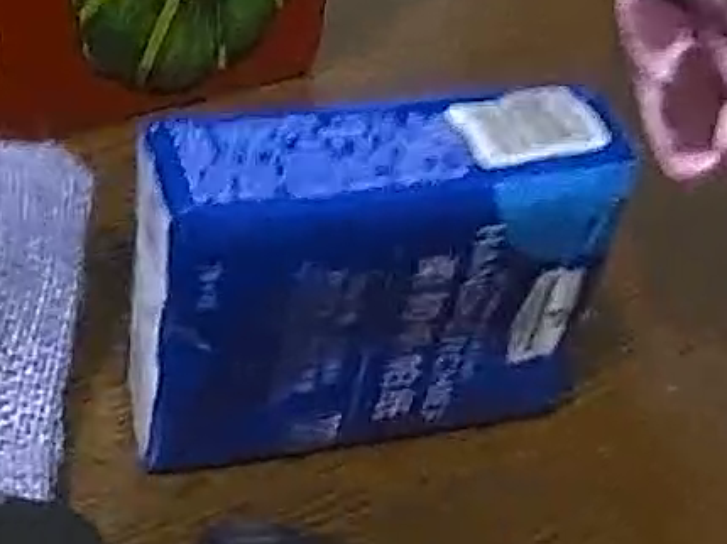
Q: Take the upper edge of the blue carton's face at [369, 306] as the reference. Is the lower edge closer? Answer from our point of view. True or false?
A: False
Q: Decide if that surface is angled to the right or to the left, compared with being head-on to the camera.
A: Right
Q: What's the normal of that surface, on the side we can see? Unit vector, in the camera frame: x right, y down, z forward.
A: x=0.34, y=0.67, z=-0.67
